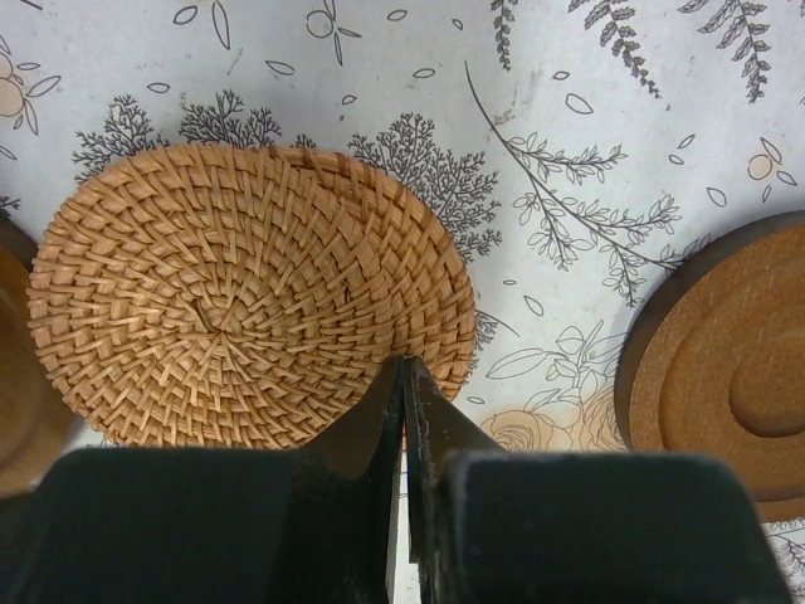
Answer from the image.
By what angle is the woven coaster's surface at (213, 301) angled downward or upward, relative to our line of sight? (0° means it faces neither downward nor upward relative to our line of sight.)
18 degrees down
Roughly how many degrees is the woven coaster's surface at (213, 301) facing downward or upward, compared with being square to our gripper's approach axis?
32 degrees up
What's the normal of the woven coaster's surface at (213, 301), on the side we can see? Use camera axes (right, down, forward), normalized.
[0.06, 0.30, -0.95]
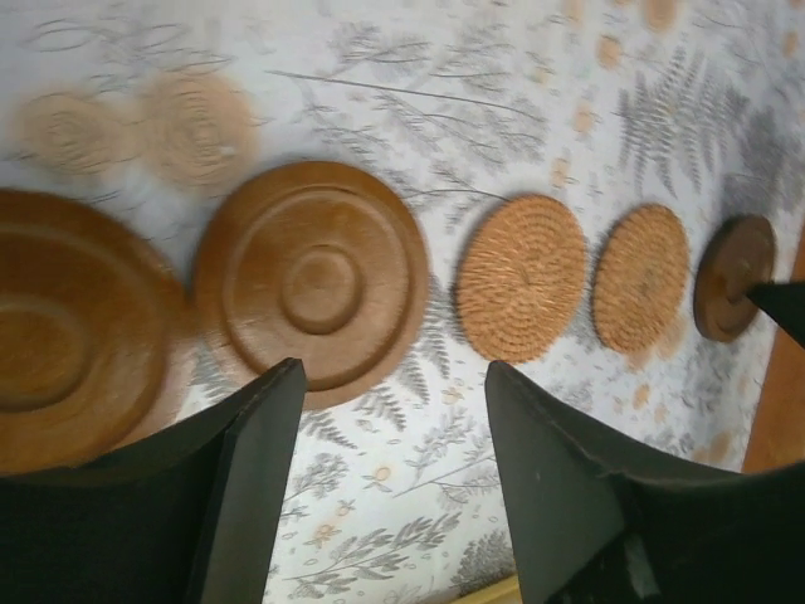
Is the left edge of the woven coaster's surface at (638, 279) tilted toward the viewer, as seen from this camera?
yes
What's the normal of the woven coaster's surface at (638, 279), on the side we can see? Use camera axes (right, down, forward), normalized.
[0.51, 0.21, -0.83]
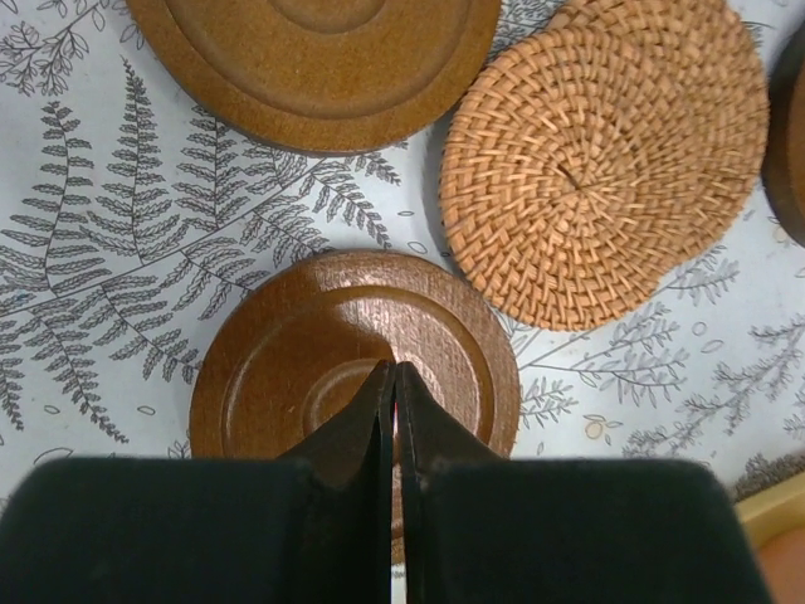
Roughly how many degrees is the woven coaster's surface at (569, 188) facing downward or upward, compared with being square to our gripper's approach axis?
41 degrees up
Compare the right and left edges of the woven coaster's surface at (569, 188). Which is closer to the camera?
left
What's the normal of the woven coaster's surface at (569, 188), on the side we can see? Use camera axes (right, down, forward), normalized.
[0.24, 0.14, -0.96]
